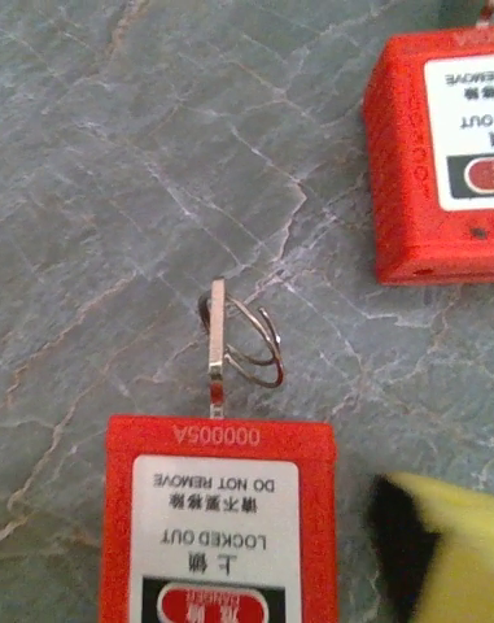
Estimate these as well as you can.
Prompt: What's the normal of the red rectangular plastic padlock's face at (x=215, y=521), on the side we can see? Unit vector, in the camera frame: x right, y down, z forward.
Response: (0.04, -0.20, -0.98)

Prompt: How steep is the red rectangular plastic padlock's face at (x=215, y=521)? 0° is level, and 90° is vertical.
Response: 2°

